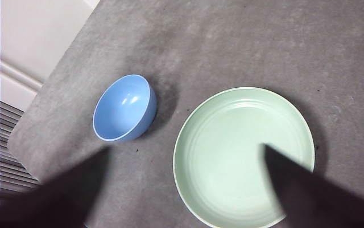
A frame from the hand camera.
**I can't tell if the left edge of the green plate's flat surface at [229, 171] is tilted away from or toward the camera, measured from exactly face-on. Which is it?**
Away from the camera.

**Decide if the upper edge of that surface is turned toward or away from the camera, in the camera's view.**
Away from the camera.

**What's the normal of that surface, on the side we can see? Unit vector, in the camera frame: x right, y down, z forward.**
(-0.43, -0.38, -0.82)

